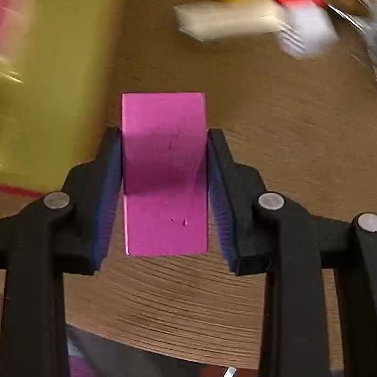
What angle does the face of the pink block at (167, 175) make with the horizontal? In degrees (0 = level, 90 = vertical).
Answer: 12 degrees
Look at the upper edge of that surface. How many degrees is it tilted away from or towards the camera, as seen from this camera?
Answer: 5 degrees towards the camera
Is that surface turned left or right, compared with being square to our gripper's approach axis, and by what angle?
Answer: 1 degree right
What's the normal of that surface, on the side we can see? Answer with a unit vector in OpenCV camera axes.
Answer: x=0.10, y=0.12, z=-0.99
